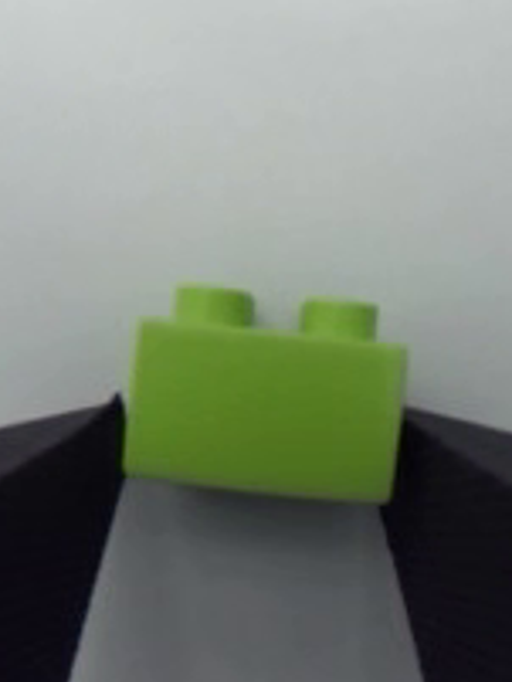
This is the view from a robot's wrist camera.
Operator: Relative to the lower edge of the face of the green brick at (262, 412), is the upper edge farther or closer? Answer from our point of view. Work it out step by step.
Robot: Normal (right, down, forward): [-0.01, 0.17, -0.98]
Result: Closer
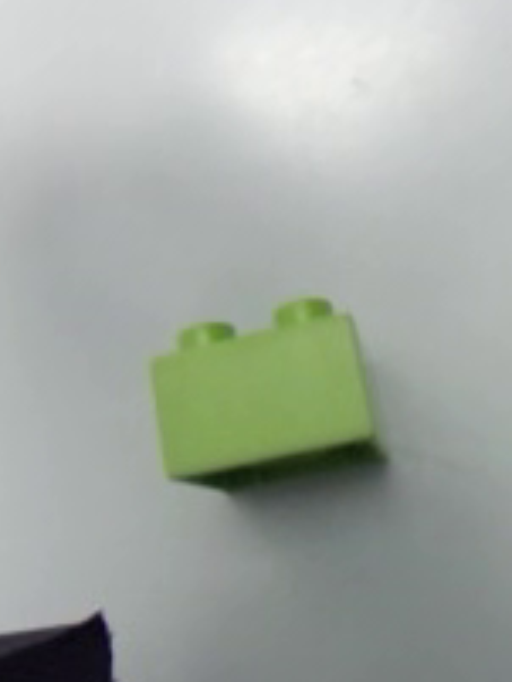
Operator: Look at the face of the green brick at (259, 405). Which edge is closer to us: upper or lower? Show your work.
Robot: Normal (right, down, forward): [-0.23, -0.22, -0.95]
Result: Lower
